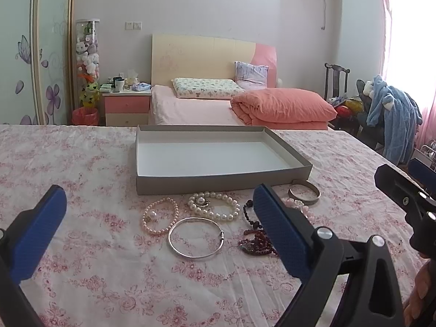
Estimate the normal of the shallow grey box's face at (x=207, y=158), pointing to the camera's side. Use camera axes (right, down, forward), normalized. (0.15, -0.85, -0.51)
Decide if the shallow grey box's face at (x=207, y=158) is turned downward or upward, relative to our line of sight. Up.
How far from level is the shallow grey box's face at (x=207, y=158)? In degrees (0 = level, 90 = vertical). 1 degree.
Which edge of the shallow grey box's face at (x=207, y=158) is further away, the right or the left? Right.
